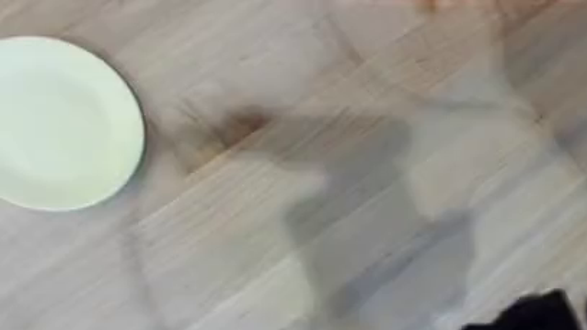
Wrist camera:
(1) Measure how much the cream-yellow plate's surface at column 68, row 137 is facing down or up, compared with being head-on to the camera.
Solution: up by 2°
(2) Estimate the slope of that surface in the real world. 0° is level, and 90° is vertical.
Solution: 1°
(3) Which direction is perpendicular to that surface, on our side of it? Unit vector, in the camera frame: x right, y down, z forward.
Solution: (-0.01, -0.01, -1.00)
